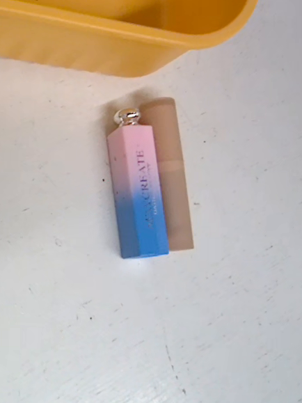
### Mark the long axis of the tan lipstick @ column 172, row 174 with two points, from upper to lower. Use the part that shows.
column 160, row 97 and column 183, row 250

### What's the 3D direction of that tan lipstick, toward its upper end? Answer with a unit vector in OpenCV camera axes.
[-0.15, -0.98, 0.10]

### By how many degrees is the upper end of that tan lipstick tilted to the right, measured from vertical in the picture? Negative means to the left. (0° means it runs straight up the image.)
-9

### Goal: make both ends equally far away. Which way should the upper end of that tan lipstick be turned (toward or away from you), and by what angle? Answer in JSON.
{"turn": "toward", "degrees": 8}

